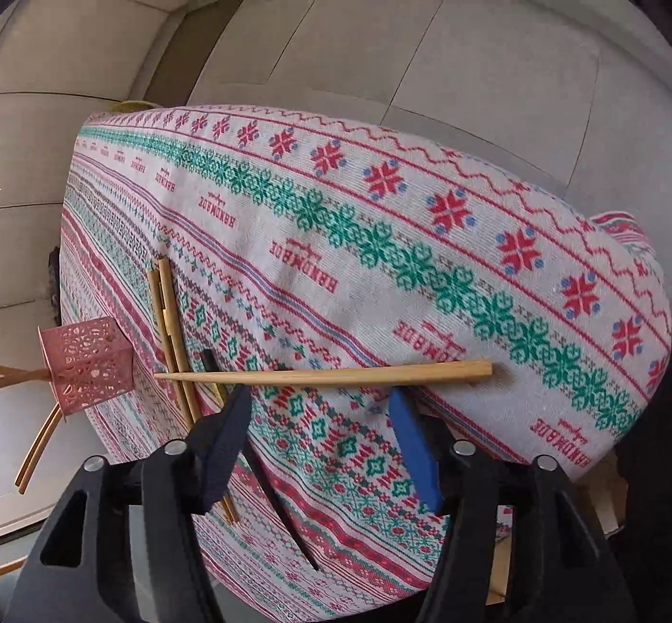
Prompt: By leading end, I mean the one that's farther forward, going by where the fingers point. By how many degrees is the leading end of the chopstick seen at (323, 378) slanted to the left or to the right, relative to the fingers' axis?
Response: 58° to the left.

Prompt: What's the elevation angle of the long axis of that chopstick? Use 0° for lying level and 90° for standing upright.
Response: 0°.

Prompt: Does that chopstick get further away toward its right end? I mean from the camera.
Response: No.

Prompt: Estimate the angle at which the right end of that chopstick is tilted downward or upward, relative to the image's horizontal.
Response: 1° upward.

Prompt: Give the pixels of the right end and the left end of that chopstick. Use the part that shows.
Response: (492, 368) and (154, 374)

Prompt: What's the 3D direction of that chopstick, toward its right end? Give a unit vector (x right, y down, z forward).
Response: [0.85, -0.14, -0.51]

